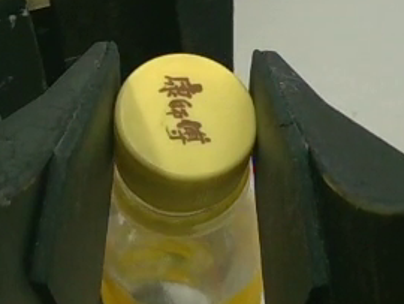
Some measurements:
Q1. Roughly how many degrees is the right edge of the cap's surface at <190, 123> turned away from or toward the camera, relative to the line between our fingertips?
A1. Away by 5 degrees.

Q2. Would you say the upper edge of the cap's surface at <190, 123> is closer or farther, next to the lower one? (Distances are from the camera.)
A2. Farther.

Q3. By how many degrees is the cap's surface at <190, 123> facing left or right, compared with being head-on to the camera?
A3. Right by 6 degrees.

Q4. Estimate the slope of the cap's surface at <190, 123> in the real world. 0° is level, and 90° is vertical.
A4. 15 degrees.

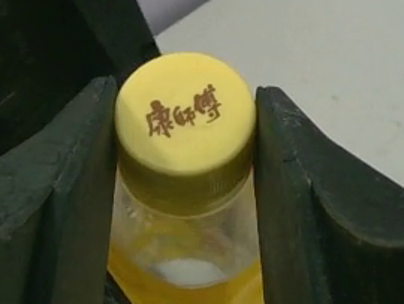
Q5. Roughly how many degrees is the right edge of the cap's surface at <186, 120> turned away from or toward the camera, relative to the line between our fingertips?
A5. Toward by 4 degrees.

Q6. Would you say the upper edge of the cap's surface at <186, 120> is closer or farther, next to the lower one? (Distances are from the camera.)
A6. Farther.

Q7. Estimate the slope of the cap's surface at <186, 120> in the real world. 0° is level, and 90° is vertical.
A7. 19 degrees.

